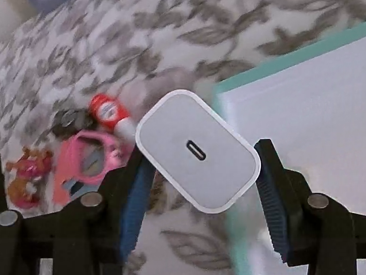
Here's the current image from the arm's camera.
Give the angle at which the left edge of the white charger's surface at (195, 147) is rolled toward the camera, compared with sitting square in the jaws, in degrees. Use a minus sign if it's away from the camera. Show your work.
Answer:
Normal (right, down, forward): (-0.17, -0.02, -0.98)
Line between the fingertips: (1.00, 0.01, -0.06)
Result: -7
